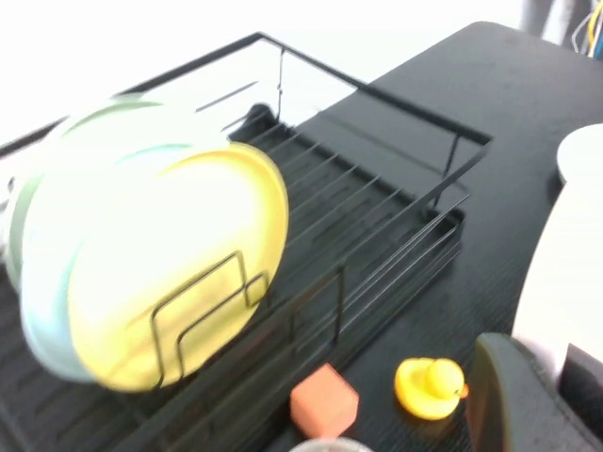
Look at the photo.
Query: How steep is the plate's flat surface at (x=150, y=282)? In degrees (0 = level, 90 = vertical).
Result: 73 degrees
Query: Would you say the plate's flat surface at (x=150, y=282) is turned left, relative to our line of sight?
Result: no
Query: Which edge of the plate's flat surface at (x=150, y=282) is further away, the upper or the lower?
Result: lower
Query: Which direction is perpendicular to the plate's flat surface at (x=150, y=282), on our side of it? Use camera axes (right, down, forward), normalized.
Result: [0.68, 0.22, -0.70]
